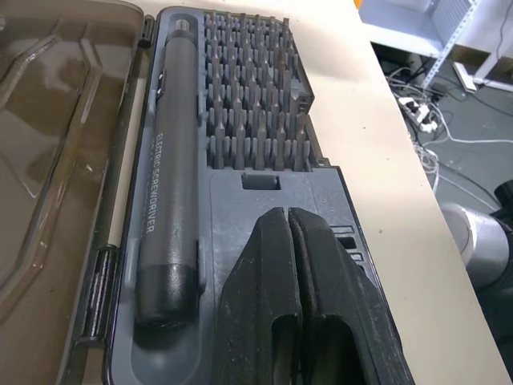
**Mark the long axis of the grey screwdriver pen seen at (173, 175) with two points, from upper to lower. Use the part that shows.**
(185, 20) and (162, 325)

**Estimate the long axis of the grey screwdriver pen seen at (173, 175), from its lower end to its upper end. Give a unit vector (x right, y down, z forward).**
(-0.09, -0.81, 0.58)

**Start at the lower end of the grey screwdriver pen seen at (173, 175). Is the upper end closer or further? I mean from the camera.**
further

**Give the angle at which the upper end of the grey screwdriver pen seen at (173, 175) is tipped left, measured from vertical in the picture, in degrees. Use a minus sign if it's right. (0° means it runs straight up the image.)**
-4

